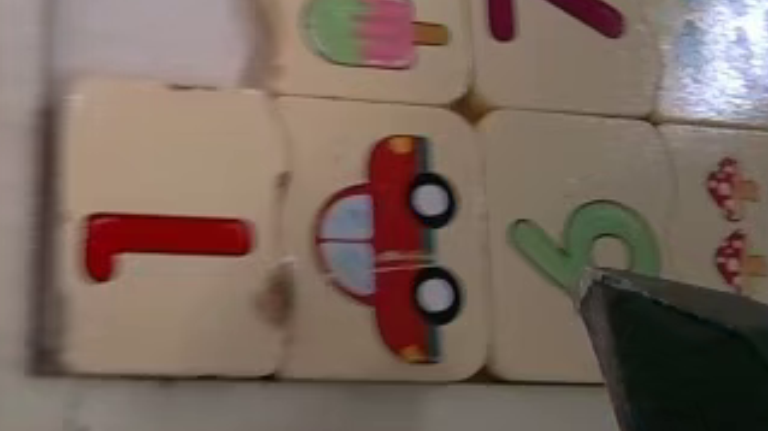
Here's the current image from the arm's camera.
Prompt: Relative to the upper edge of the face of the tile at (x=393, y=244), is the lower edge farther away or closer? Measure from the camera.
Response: closer

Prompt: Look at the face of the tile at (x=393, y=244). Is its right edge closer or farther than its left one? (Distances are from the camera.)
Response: farther

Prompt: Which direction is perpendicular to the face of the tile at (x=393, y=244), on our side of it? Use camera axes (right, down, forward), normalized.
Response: (0.36, -0.22, -0.91)

